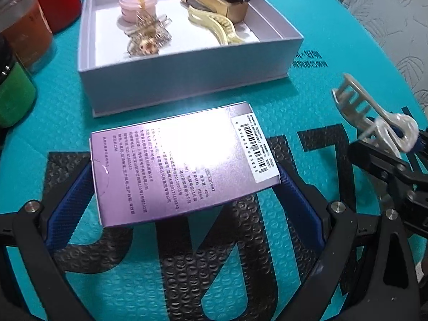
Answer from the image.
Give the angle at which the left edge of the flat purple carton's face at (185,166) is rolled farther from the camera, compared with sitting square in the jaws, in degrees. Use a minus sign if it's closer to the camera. -1
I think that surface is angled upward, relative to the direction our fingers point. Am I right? yes
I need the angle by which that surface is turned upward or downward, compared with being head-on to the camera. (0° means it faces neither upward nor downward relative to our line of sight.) 12° up
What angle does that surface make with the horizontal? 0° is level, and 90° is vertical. 7°
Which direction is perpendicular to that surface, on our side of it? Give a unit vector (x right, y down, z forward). x=0.17, y=-0.24, z=-0.96
